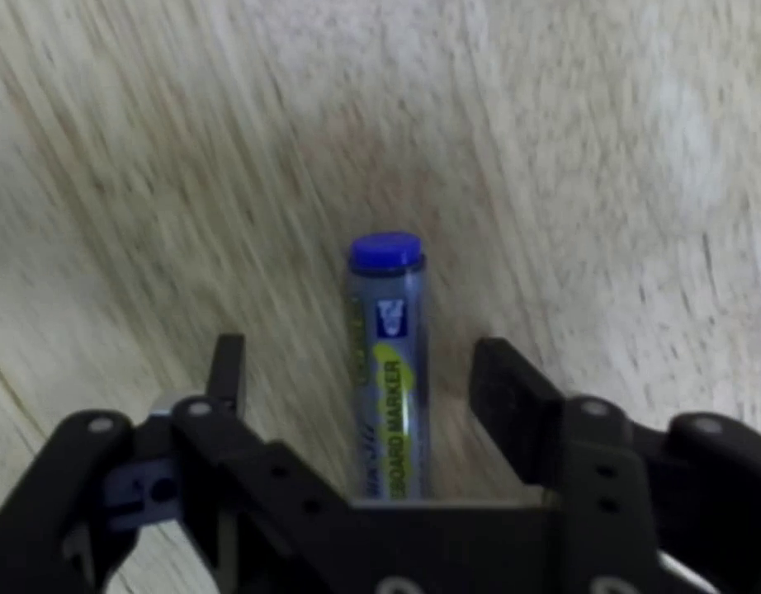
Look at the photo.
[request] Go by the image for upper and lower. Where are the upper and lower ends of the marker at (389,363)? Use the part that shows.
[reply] (383,232) and (396,499)
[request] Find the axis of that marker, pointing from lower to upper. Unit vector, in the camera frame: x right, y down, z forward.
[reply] [-0.05, -0.95, -0.32]
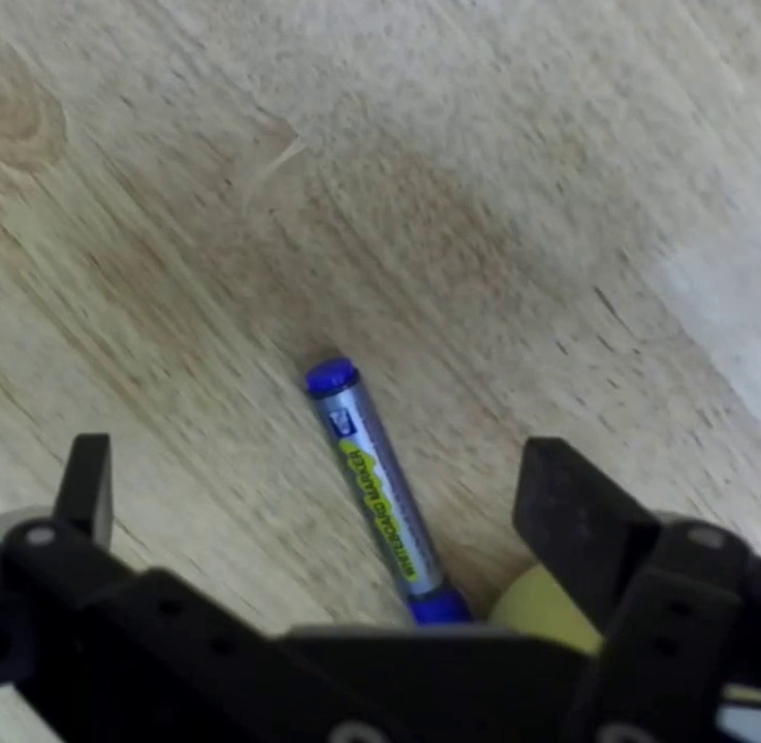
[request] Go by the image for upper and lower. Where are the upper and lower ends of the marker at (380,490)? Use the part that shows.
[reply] (322,363) and (443,630)
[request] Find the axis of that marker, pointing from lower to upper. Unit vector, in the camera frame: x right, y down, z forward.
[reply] [-0.36, -0.87, -0.33]
